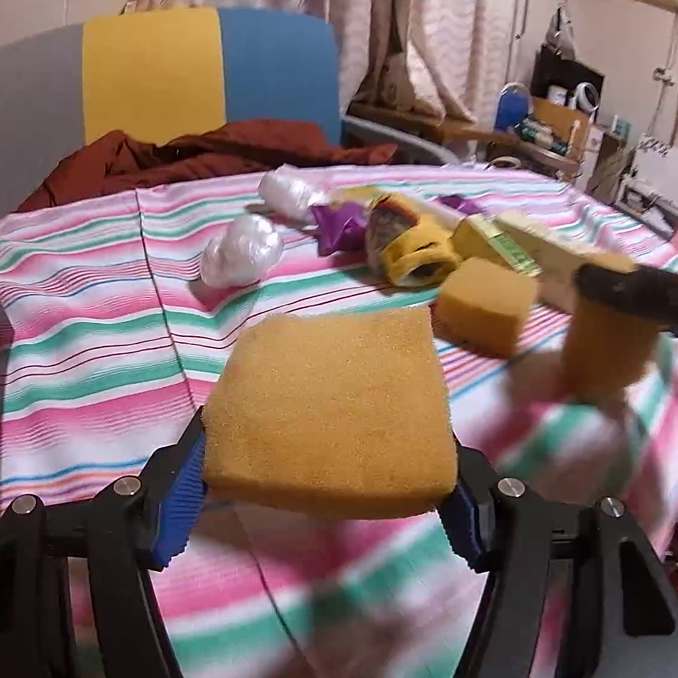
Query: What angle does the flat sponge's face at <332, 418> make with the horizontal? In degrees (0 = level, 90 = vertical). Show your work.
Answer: Normal (right, down, forward): [-0.07, -0.65, -0.76]
Up: [0.10, -0.75, -0.65]
Result: 13 degrees
